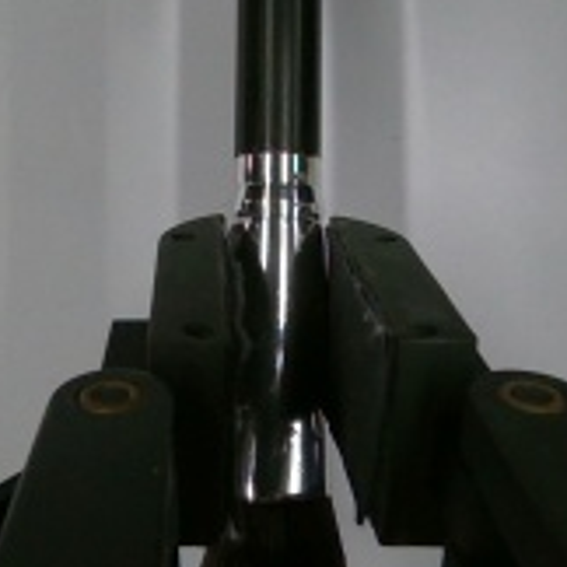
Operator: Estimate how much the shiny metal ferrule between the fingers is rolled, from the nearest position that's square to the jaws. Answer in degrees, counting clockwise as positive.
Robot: -2
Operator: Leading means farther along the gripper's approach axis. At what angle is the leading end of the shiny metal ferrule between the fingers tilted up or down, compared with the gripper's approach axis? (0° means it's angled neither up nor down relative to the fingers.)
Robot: Up by 72 degrees
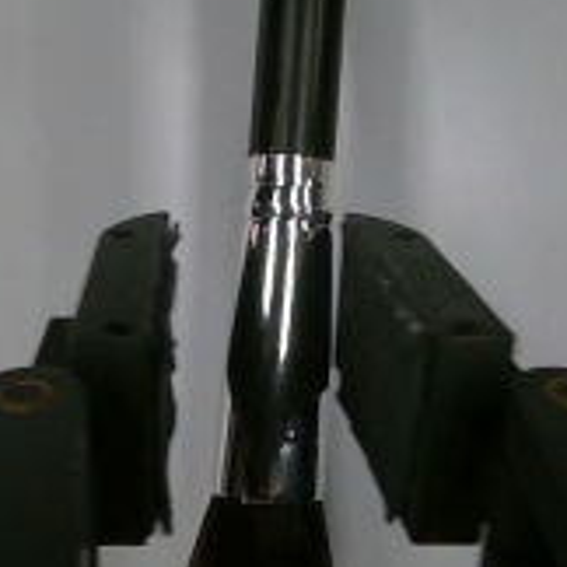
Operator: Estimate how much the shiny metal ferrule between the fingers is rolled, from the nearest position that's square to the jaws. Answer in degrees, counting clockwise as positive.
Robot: 5
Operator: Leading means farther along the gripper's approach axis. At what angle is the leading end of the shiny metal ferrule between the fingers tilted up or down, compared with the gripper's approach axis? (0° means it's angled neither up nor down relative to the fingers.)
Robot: Up by 73 degrees
